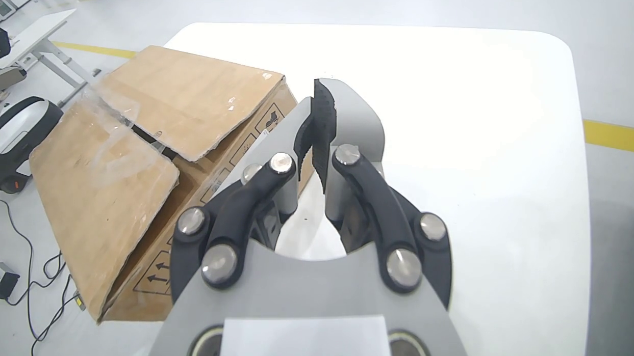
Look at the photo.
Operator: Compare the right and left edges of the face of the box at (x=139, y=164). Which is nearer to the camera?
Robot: the right edge
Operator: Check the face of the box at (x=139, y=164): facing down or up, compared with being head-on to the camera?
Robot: up
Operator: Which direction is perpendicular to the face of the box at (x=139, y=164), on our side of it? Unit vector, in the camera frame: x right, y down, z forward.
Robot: x=-0.29, y=-0.35, z=-0.89
